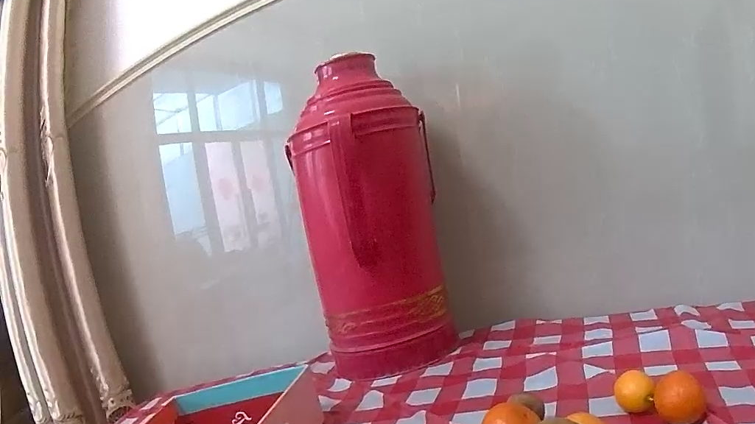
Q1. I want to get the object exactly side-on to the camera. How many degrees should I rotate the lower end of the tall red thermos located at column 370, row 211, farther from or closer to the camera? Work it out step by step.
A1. Ends: lower column 404, row 371; upper column 347, row 53
Axis, upper to lower (right, down, forward): (0.21, 0.98, 0.03)
Result: turn it 2 deg closer to the camera

